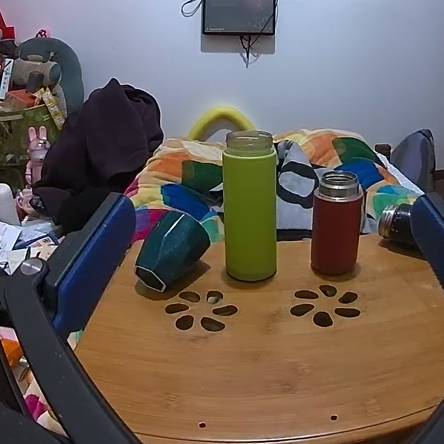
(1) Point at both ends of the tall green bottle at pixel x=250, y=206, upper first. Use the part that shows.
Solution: x=250, y=131 and x=251, y=280
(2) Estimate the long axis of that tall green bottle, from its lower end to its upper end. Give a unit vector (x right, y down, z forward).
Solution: (-0.02, -0.90, -0.44)
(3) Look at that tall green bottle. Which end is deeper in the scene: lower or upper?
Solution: Lower
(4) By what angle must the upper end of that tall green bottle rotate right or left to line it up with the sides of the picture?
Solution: 0°
